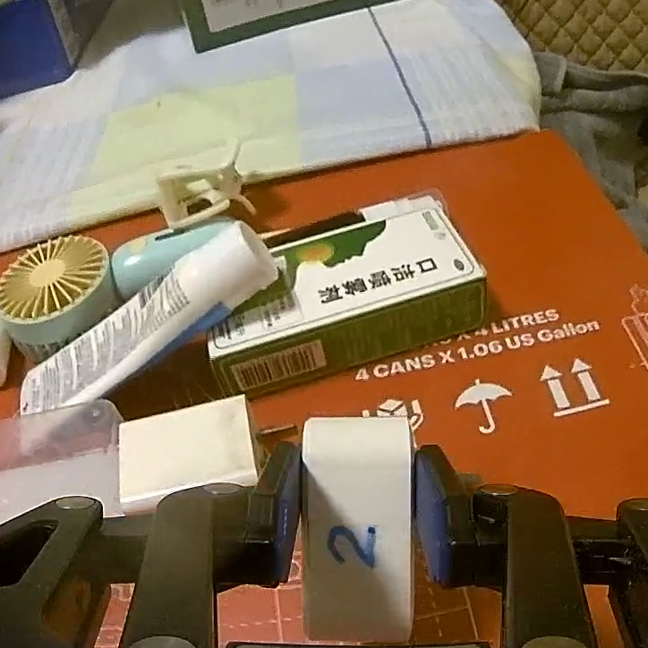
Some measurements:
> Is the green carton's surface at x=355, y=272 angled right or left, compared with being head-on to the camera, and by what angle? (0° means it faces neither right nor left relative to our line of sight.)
Left by 11°.
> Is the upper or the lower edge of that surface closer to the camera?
Lower.
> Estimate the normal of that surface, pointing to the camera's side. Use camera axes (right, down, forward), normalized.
(-0.16, -0.68, -0.72)
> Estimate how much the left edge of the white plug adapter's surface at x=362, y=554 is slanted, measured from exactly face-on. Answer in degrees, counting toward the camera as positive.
-3
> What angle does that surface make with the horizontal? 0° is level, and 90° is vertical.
41°.
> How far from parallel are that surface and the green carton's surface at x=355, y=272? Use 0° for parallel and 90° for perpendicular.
42°.
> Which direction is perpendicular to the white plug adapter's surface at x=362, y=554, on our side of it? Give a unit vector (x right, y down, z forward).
(-0.11, -0.01, -0.99)
